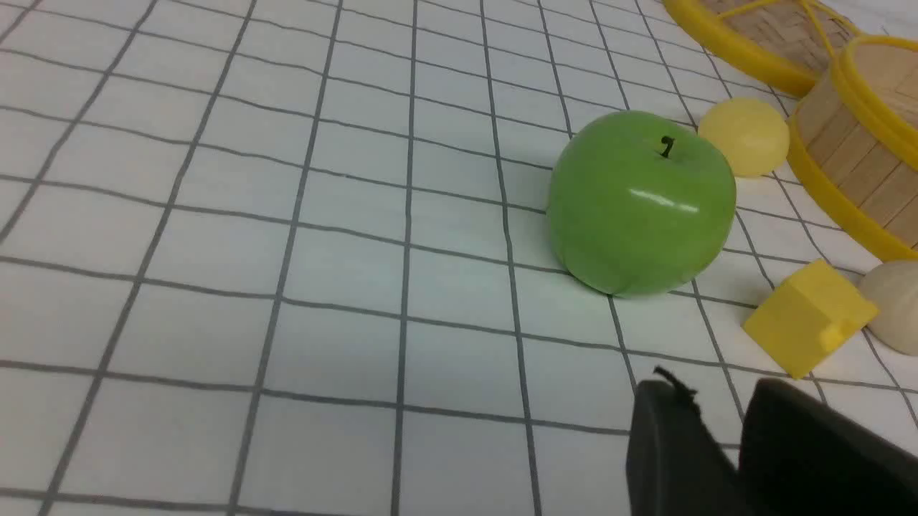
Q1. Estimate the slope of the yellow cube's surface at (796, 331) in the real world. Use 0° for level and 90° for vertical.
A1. 88°

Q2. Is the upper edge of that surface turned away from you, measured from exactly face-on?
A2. No

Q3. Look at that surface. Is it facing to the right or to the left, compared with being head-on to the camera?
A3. To the left

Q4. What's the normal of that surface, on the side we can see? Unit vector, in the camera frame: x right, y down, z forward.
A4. x=-0.74, y=0.28, z=-0.62

